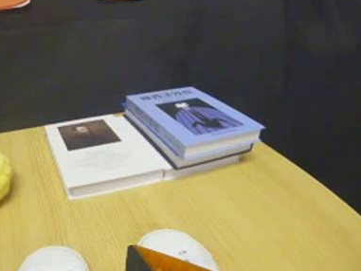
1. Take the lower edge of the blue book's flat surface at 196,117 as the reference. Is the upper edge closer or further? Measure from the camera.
Further.
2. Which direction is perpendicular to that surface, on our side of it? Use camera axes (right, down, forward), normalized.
x=0.03, y=-0.88, z=-0.47
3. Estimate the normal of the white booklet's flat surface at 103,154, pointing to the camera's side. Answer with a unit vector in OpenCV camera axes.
x=0.04, y=-0.89, z=-0.46
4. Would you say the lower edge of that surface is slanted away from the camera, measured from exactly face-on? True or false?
False.
